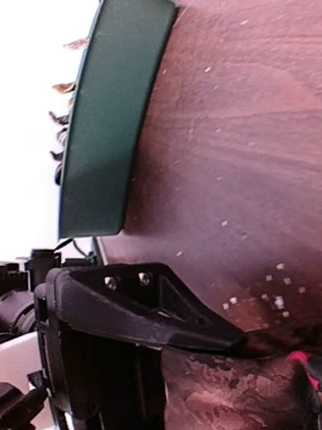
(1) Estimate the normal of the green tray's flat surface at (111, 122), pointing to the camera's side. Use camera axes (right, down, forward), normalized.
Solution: (0.34, 0.45, -0.83)
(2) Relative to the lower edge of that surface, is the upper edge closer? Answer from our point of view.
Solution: Yes
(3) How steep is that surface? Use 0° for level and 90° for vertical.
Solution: 84°
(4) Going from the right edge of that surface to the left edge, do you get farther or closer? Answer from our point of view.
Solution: Closer
